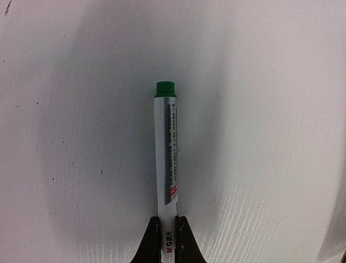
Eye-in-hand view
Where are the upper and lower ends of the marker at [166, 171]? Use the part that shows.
[165, 81] and [168, 262]

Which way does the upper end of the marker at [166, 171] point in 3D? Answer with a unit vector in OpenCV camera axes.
(-0.01, -1.00, -0.03)

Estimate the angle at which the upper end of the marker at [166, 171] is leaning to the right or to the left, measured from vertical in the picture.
1 deg left

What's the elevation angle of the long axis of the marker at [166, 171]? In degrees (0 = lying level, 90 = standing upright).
1 deg

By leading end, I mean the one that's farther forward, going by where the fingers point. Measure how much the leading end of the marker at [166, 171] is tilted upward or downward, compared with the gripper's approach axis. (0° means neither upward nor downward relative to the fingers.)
65 deg up

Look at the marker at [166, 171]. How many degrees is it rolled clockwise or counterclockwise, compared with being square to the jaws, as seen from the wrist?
1 deg CCW

